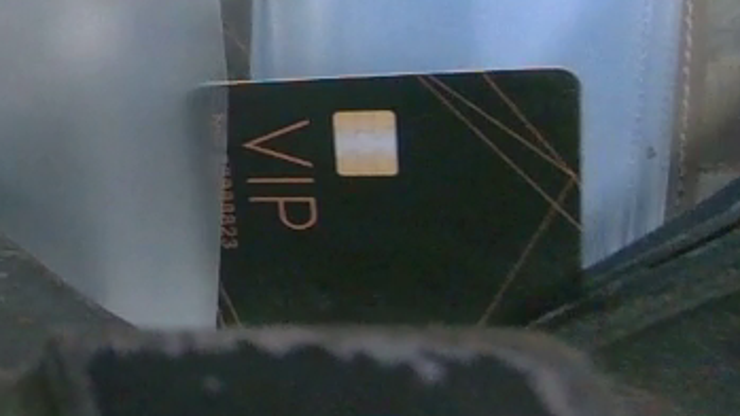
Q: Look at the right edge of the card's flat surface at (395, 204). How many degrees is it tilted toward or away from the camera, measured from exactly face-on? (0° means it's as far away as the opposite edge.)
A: Away by 2°.
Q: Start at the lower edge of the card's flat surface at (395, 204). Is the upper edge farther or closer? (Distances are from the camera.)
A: Closer.
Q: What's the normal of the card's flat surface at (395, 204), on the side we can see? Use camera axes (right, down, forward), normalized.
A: x=0.02, y=0.33, z=-0.95
